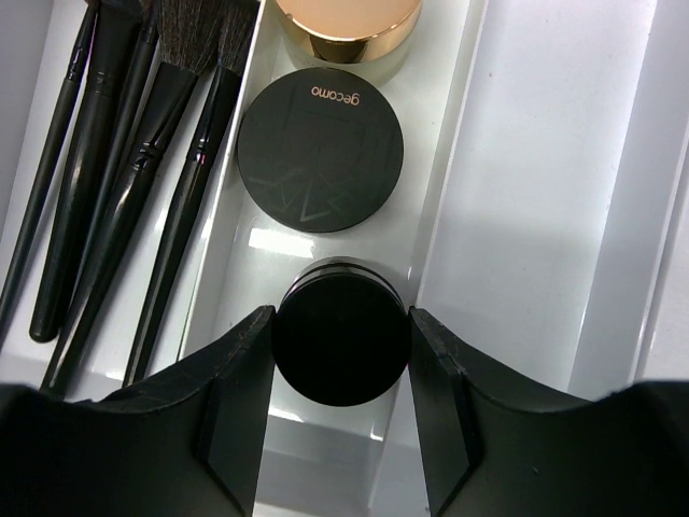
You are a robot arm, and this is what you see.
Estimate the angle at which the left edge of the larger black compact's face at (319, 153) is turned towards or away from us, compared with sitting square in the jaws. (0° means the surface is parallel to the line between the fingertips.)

3° towards

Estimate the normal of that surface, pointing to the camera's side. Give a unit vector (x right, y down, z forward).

[0.04, -0.05, -1.00]

